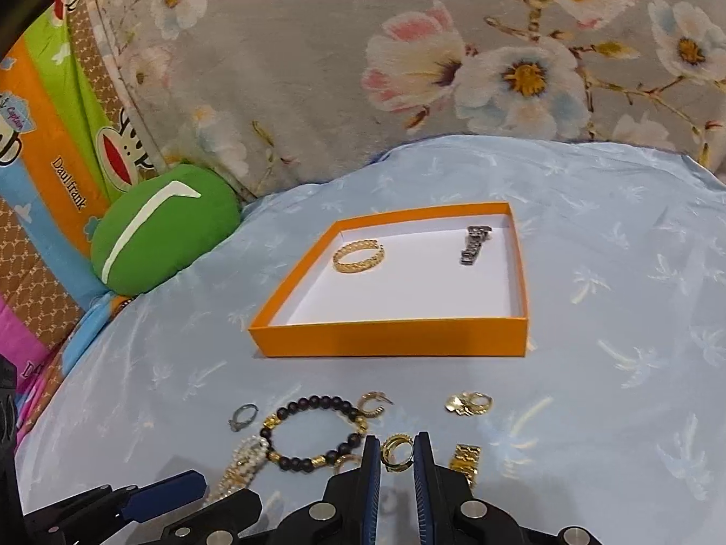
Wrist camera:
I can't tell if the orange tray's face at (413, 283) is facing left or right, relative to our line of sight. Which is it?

Left.

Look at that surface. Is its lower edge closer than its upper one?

Yes.

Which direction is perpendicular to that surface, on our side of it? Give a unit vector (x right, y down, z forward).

(-0.28, -0.83, -0.48)

